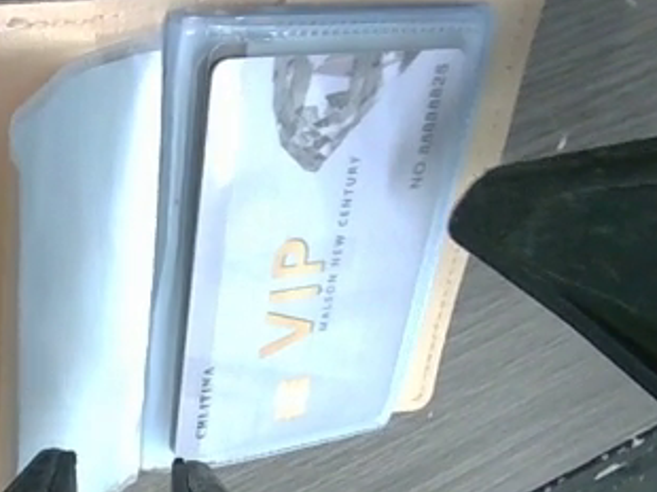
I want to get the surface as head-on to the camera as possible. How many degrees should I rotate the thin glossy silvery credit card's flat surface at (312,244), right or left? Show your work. Normal (right, down, forward): [0.55, 0.41, -0.72]
Result: turn it left by 36 degrees
